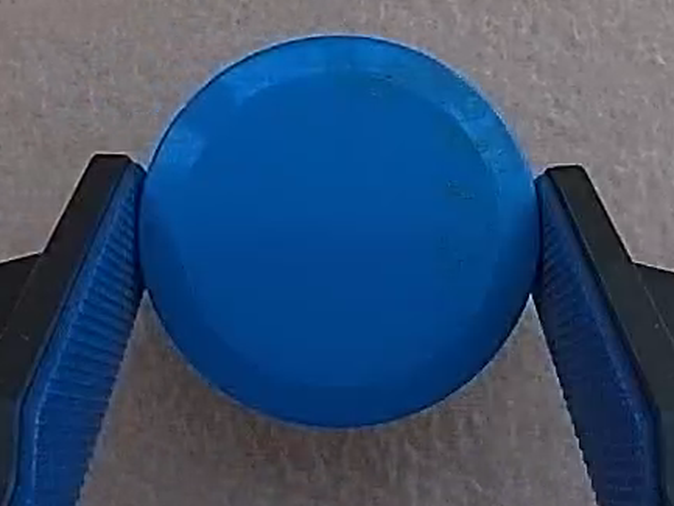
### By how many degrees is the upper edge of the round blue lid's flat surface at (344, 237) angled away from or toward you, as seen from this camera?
toward me by 1 degree

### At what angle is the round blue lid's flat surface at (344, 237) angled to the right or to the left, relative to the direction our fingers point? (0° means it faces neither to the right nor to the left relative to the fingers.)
to the left by 1 degree

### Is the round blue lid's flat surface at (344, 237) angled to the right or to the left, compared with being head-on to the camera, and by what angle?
to the right by 1 degree

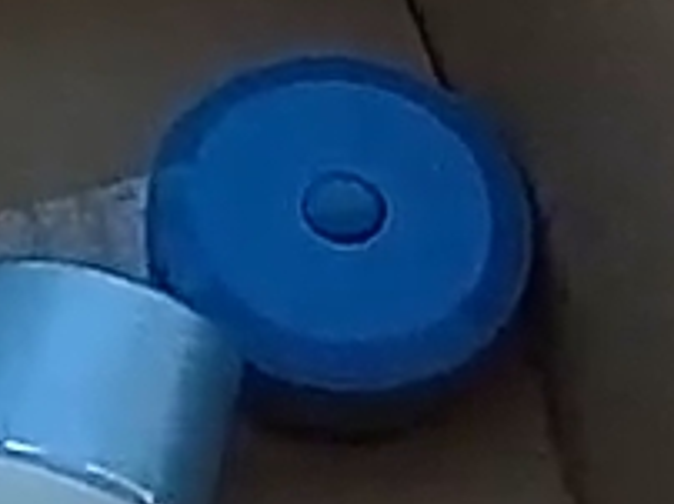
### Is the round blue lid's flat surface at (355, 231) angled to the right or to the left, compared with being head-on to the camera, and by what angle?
to the right by 7 degrees

